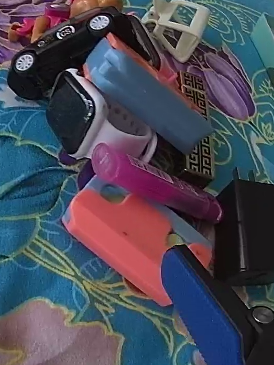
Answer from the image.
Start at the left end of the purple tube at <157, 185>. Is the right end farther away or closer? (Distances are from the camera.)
Farther away
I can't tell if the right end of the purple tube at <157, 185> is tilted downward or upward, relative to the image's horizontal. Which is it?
Down
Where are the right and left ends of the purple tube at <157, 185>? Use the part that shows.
<222, 216> and <91, 155>
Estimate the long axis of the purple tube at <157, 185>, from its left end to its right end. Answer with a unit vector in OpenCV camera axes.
x=0.75, y=0.33, z=0.57
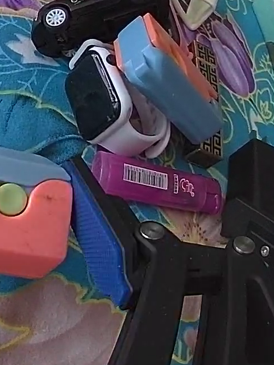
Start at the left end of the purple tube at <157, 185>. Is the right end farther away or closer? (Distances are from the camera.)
Farther away
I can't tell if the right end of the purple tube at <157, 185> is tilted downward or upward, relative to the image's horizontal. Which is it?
Down
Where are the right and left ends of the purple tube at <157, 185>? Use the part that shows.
<224, 199> and <90, 169>
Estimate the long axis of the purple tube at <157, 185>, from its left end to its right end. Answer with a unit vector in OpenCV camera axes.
x=0.83, y=0.22, z=0.51
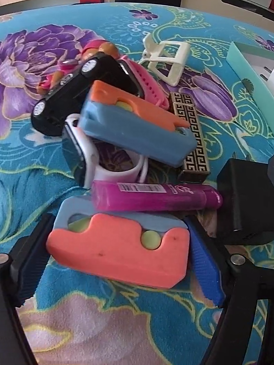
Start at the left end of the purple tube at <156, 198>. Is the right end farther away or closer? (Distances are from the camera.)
Farther away
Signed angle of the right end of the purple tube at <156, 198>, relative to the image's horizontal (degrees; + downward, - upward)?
0
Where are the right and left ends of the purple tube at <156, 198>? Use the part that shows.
<222, 196> and <91, 197>
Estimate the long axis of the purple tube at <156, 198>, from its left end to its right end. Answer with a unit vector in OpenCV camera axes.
x=0.91, y=0.03, z=0.41
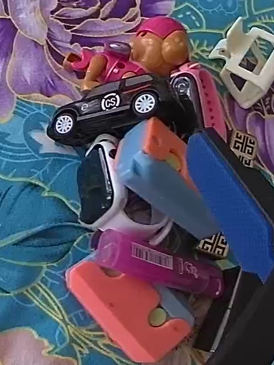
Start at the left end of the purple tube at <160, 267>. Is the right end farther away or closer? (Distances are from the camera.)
Farther away
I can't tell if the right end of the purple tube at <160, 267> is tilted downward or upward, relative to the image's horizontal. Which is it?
Down
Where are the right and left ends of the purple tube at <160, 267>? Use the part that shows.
<225, 285> and <95, 243>
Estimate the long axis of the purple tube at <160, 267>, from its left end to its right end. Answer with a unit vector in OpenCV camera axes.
x=0.78, y=0.41, z=0.46
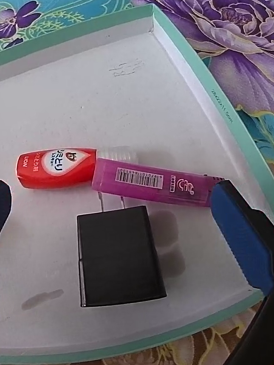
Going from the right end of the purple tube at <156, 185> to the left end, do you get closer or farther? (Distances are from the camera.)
Closer
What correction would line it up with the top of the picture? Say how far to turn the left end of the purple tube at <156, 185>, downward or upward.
Turn it 9 degrees down
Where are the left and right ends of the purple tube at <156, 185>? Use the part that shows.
<93, 174> and <219, 194>
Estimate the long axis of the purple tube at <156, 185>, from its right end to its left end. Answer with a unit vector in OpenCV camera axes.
x=-0.97, y=-0.17, z=-0.15
